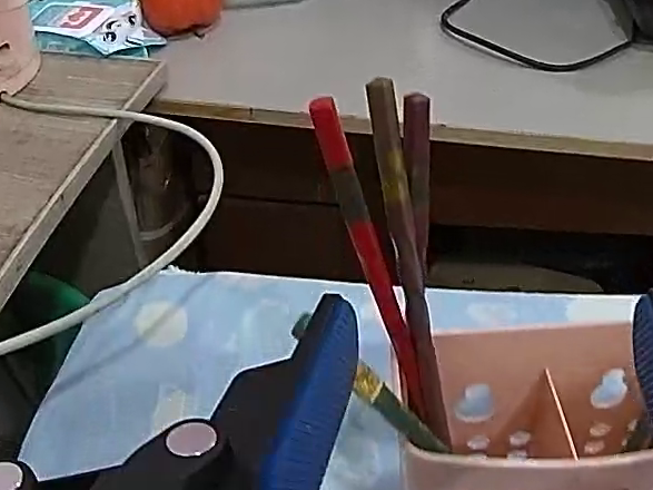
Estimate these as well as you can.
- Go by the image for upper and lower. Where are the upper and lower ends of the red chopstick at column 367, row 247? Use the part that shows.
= column 319, row 97 and column 421, row 395
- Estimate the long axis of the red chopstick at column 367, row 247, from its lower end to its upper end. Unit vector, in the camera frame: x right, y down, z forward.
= x=-0.29, y=-0.78, z=-0.55
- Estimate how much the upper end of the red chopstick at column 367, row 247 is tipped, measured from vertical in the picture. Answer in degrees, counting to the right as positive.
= -19
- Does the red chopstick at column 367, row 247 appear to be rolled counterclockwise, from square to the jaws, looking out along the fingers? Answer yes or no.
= yes
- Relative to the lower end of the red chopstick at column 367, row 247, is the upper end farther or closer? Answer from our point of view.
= closer
